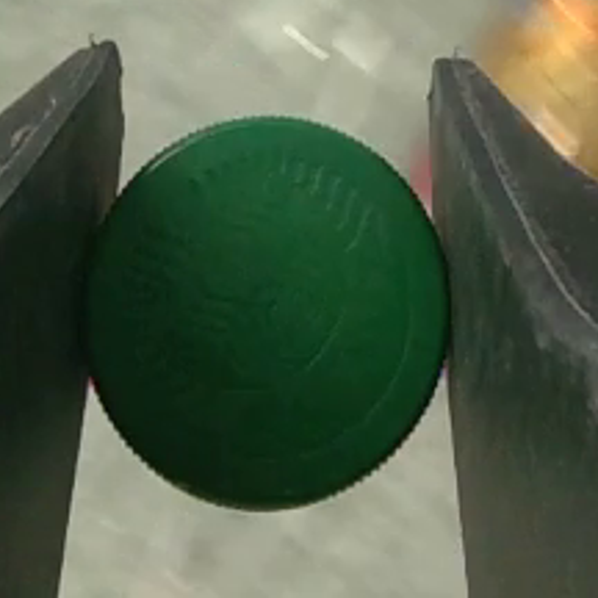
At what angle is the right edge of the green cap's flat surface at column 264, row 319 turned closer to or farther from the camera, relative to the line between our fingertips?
2° closer to the camera
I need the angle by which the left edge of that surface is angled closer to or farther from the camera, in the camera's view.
5° farther from the camera
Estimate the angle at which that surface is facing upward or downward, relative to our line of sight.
1° downward
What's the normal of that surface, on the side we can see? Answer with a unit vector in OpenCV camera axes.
(-0.06, 0.00, -1.00)
